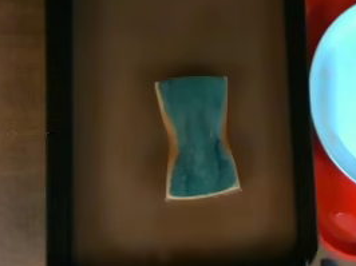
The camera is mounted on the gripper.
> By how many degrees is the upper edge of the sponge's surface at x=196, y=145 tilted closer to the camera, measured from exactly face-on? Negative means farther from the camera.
-7
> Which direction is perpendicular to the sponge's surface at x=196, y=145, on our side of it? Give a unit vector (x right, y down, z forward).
(-0.02, -0.15, -0.99)
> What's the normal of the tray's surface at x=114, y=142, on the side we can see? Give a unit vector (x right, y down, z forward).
(-0.03, -0.11, -0.99)
